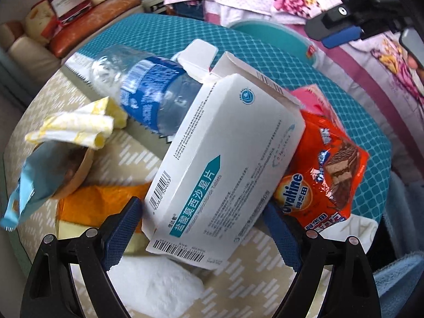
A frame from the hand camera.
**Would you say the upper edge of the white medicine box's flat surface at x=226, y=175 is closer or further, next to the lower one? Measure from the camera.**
Closer

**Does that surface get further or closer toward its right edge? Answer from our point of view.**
Further

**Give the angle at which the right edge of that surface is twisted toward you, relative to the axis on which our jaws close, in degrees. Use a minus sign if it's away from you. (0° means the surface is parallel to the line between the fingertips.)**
-5

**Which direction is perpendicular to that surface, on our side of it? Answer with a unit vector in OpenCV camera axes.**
(0.16, 0.25, -0.96)

